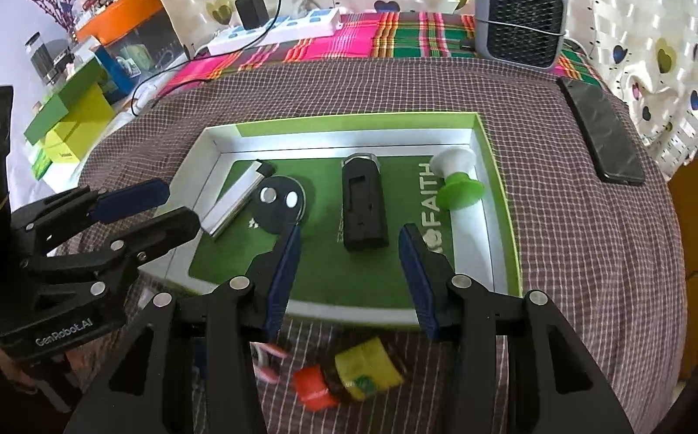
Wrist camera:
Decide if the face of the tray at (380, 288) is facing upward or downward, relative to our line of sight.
Upward
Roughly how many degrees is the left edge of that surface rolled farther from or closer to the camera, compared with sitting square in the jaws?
9 degrees farther from the camera
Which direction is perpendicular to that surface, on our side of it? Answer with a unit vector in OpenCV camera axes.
x=-0.16, y=-0.46, z=-0.87
